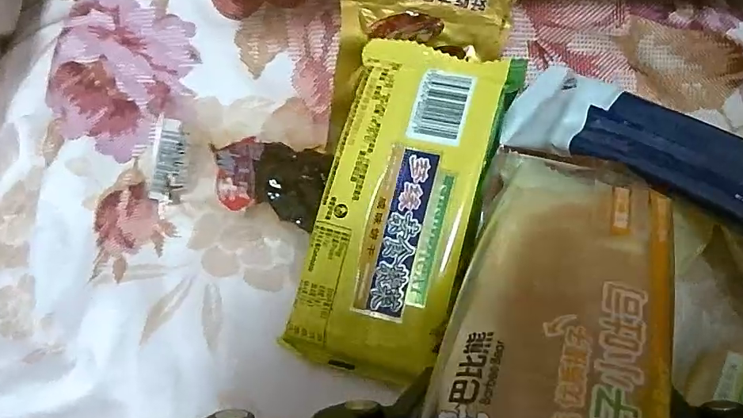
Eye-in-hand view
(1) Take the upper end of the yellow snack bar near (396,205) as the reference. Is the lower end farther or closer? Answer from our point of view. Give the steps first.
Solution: Ends: lower (357,375); upper (444,38)
Axis, upper to lower (right, down, forward): [-0.25, 0.95, -0.20]
Result: closer
